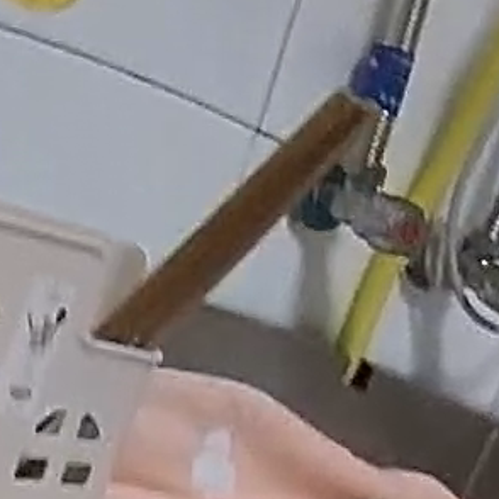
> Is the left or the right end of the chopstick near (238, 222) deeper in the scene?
Left.
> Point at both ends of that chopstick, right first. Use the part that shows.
(365, 101) and (111, 348)
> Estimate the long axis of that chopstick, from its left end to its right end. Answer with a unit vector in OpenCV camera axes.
x=0.69, y=-0.68, z=-0.24
